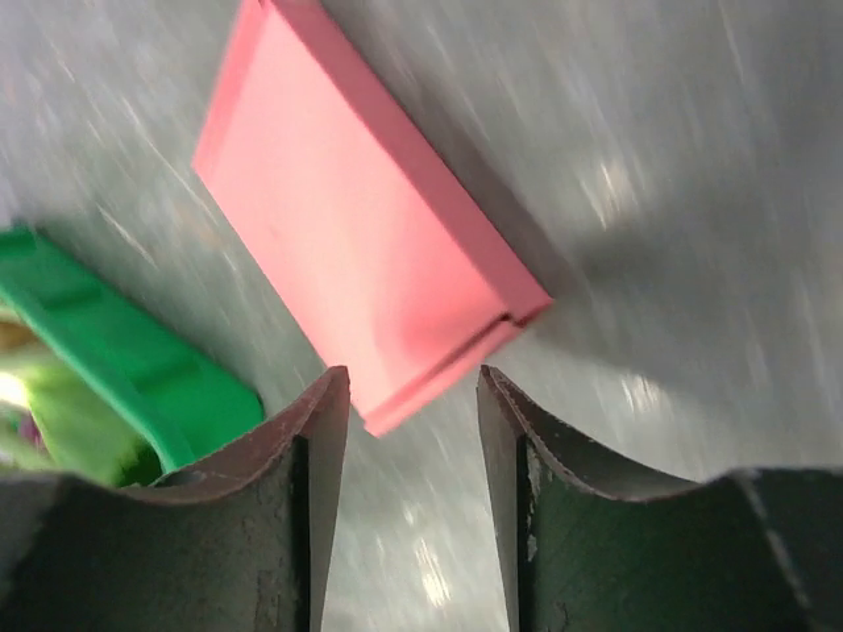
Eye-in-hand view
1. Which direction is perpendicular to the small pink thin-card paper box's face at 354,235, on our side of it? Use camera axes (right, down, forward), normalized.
[-0.61, 0.30, -0.73]
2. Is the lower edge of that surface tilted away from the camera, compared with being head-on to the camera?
Yes
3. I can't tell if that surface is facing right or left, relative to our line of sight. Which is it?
Left
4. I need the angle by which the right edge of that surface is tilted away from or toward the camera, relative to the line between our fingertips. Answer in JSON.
{"direction": "toward", "degrees": 39}
